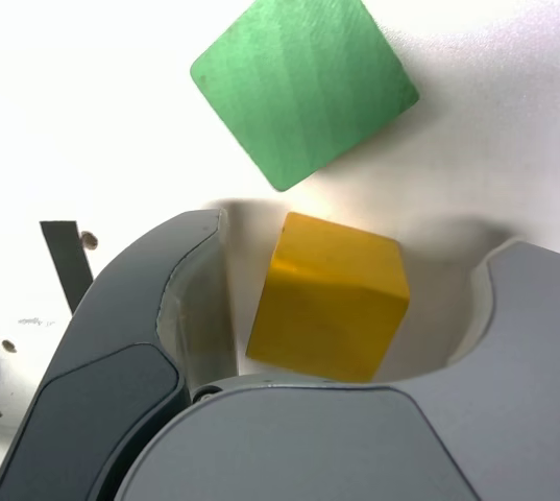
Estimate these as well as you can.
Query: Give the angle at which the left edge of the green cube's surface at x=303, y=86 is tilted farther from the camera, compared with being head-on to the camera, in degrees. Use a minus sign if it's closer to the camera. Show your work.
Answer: Normal (right, down, forward): (-0.14, 0.46, -0.88)
Result: 5
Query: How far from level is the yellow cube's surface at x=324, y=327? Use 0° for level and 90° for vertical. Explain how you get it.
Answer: Normal (right, down, forward): (-0.13, 0.37, -0.92)
Up: (-0.15, 0.44, -0.89)
Result: 5°
